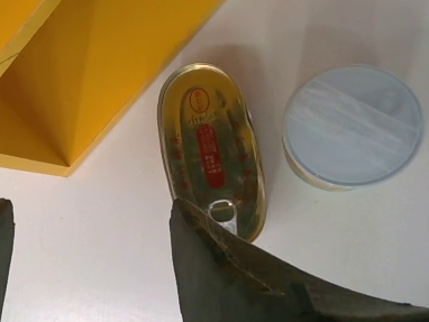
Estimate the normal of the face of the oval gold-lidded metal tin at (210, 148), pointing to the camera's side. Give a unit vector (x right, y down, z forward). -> x=-0.14, y=-0.09, z=-0.99
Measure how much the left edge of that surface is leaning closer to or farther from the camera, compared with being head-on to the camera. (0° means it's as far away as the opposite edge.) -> 9° farther
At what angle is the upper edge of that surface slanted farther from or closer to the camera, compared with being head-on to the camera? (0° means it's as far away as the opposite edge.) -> 7° farther
